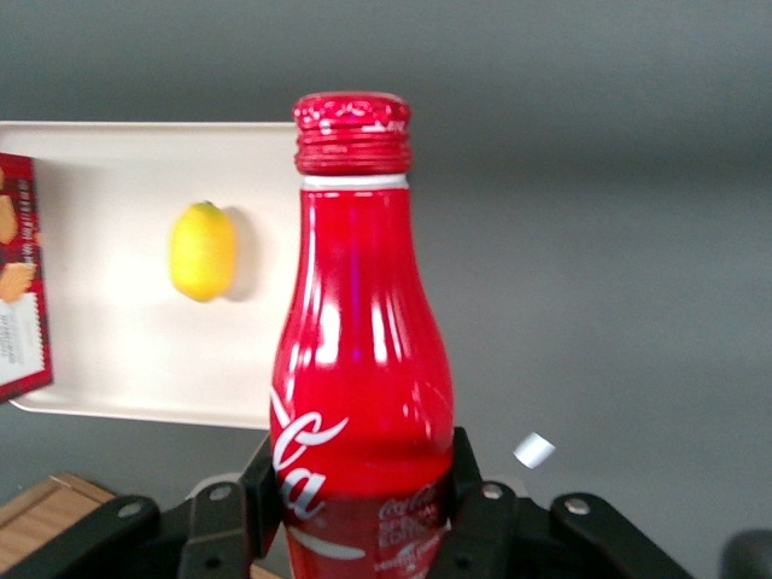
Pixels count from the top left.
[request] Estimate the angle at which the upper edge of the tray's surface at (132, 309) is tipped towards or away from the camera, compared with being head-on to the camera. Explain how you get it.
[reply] Normal (right, down, forward): [-0.11, 0.11, -0.99]
Result: Towards by 10 degrees
